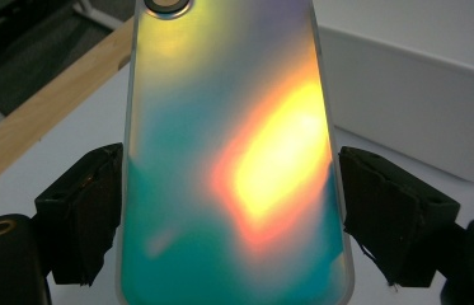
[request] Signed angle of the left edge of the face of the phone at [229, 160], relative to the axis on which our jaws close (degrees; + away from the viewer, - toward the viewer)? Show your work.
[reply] Normal (right, down, forward): (0.05, -0.22, -0.97)
Line between the fingertips: (0.99, 0.00, 0.12)
Result: 4
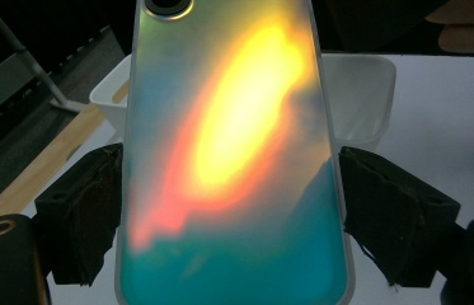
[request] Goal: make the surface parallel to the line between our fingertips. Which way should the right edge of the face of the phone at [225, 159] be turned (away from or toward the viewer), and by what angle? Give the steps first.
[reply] Normal (right, down, forward): (0.16, -0.26, -0.95)
Line between the fingertips: (0.99, 0.00, 0.12)
Result: turn it 3 deg toward the viewer
